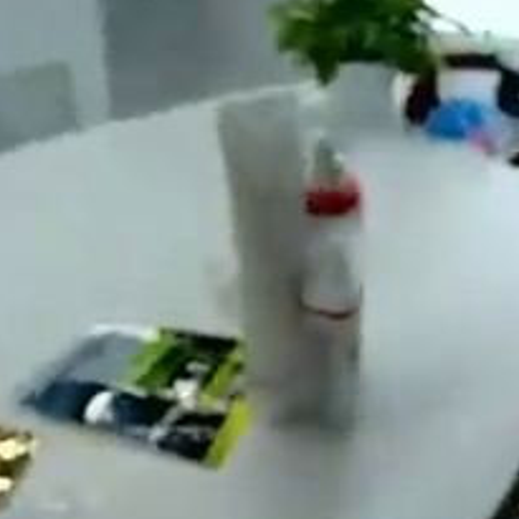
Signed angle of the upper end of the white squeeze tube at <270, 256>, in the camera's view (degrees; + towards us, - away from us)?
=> 23
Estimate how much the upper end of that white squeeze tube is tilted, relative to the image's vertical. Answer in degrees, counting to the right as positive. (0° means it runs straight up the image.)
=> -3
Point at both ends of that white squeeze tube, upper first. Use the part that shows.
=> <261, 93> and <276, 419>
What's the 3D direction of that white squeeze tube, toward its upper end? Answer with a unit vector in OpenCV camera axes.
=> (-0.05, -0.93, -0.36)
